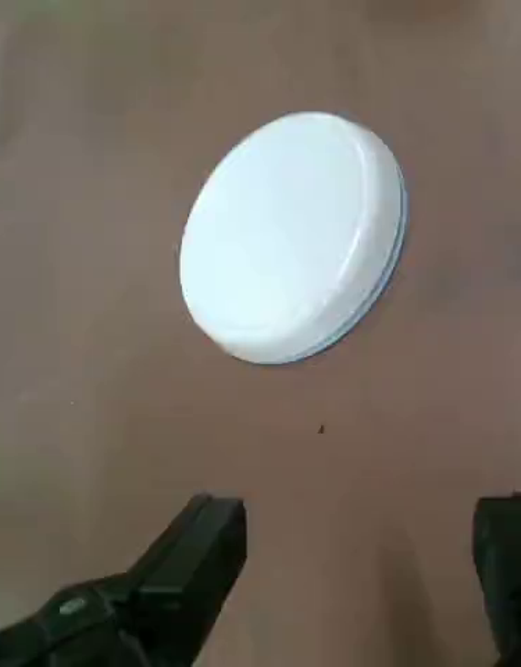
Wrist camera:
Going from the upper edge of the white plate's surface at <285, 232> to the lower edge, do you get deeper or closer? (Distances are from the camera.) Closer
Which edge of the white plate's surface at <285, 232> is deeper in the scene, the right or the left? Left
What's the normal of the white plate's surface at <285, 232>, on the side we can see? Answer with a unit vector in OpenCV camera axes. [-0.64, -0.27, -0.72]
